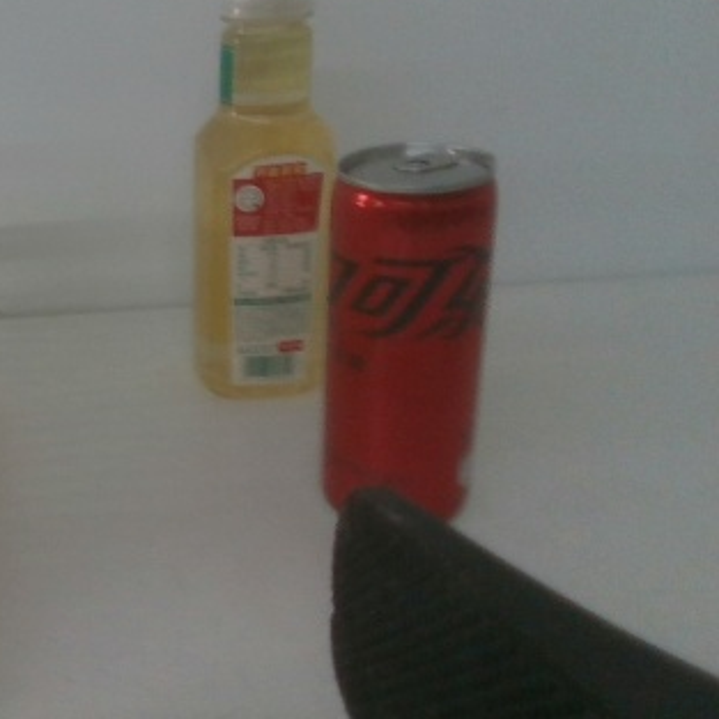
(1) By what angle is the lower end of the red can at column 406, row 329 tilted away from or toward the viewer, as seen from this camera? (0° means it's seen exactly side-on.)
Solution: 31 deg away
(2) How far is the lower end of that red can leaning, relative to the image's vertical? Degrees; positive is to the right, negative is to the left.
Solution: -5
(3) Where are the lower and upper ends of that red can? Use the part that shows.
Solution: column 391, row 513 and column 422, row 145
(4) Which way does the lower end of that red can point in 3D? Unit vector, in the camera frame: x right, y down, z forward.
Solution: (-0.06, 0.85, 0.52)
